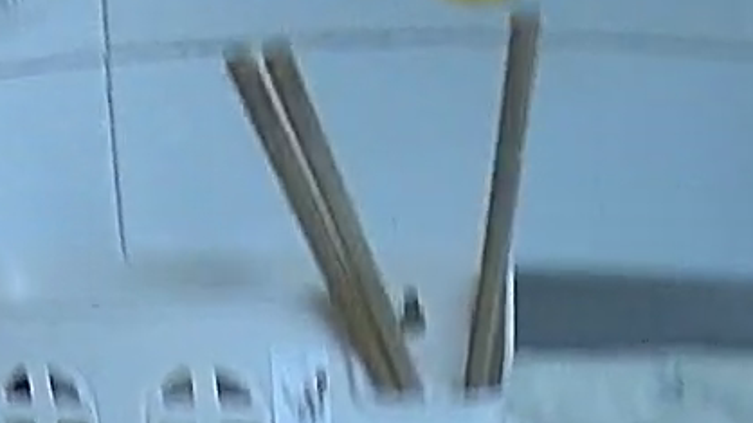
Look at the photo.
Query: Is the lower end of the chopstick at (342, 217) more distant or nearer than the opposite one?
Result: More distant
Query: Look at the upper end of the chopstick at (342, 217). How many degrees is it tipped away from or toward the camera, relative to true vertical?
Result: 25° toward
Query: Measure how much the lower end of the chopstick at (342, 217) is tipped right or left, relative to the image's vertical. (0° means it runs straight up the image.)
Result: 22° right
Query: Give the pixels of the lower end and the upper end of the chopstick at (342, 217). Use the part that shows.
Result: (411, 394) and (271, 42)
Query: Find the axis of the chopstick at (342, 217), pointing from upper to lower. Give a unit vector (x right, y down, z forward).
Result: [0.28, 0.79, 0.55]
